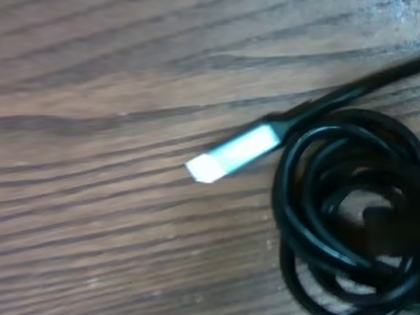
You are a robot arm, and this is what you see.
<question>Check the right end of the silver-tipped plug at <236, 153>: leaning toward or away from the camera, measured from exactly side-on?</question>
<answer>toward</answer>
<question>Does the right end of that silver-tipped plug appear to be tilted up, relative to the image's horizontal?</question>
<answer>yes</answer>
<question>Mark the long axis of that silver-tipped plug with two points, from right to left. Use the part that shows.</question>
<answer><277, 132> and <192, 175></answer>
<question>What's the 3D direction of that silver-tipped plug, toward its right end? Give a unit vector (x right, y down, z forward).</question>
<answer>x=0.81, y=-0.47, z=-0.37</answer>
